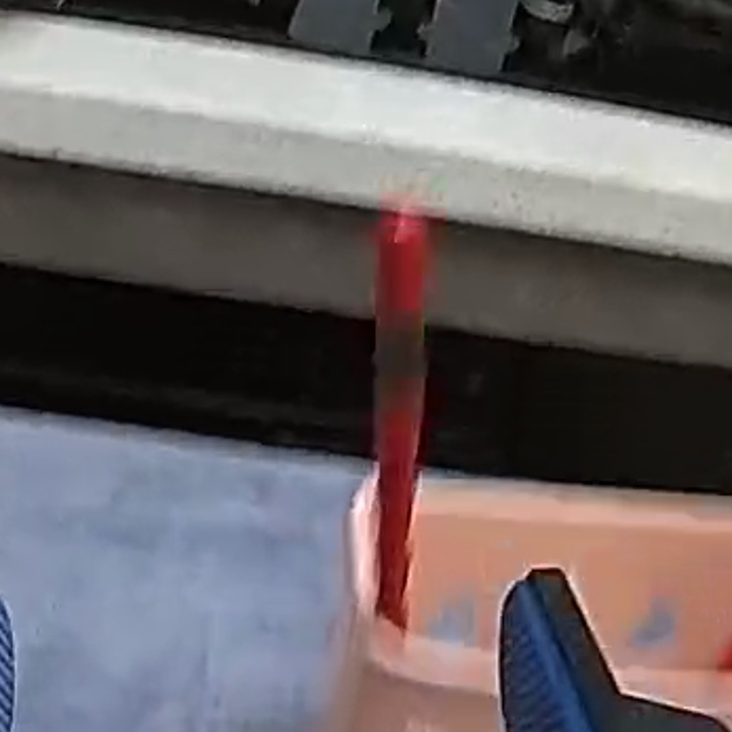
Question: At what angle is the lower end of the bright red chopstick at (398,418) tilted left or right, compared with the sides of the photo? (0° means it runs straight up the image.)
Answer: 2° left

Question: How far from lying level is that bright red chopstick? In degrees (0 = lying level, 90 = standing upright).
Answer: 79°

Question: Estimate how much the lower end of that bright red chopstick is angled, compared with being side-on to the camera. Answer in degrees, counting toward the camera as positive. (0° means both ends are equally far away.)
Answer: -41

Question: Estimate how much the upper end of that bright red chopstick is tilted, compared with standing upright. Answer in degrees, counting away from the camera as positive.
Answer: -6

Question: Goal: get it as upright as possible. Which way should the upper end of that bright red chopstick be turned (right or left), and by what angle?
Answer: turn it 9° right

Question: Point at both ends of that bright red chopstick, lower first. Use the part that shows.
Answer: (391,627) and (403,210)

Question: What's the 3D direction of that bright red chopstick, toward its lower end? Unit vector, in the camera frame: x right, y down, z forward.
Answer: x=0.00, y=0.79, z=0.61

